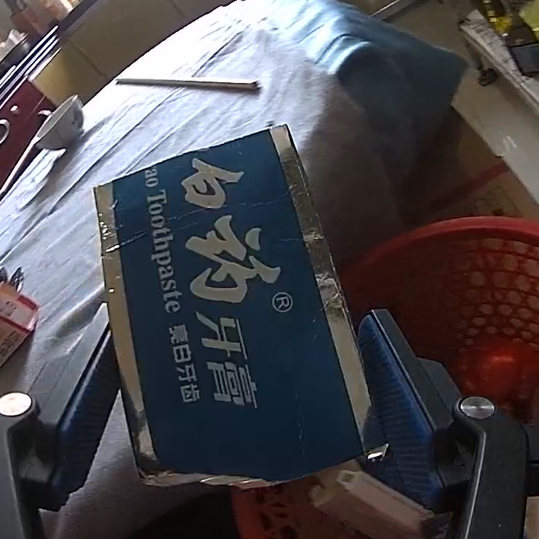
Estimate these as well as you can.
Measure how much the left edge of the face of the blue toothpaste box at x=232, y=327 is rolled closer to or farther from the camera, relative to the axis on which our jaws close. 1 degree farther from the camera.
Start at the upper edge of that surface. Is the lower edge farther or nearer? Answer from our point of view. Nearer.
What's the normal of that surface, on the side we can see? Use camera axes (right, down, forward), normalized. x=0.04, y=-0.34, z=-0.94
